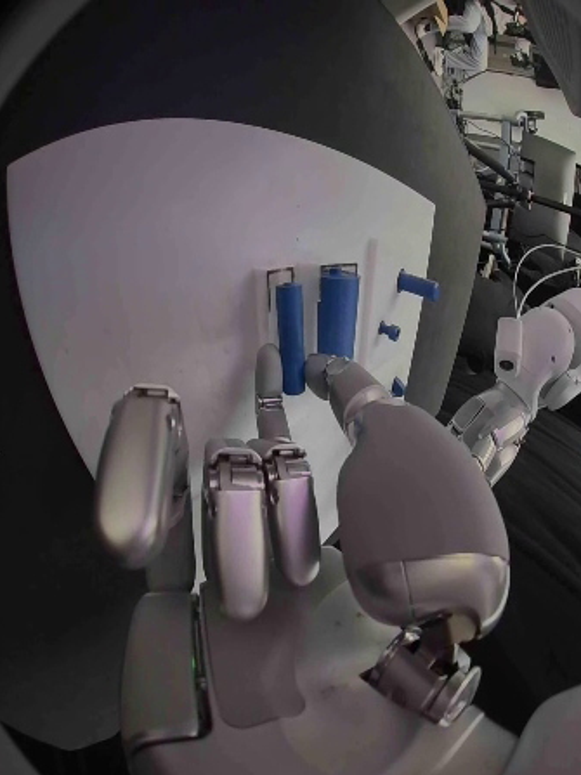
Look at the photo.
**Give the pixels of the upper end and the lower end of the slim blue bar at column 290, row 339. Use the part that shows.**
column 287, row 283 and column 293, row 394

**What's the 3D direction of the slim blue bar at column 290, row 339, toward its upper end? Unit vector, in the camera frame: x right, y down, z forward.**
[-0.07, -0.89, -0.45]

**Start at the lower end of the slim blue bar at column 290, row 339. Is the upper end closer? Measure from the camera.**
yes

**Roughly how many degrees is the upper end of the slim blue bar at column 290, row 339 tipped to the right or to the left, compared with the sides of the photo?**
3° to the left

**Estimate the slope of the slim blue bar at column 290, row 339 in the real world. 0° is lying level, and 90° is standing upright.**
3°

